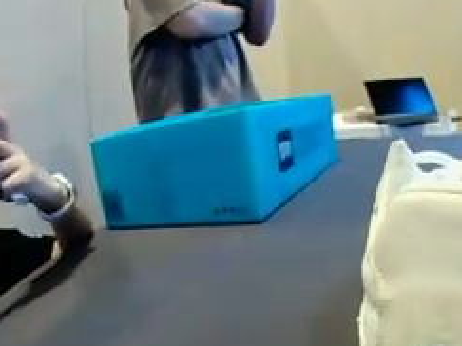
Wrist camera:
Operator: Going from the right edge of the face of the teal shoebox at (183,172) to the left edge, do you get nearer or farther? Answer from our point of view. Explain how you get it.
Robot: Normal (right, down, forward): [-0.48, 0.25, -0.84]
Result: Farther.
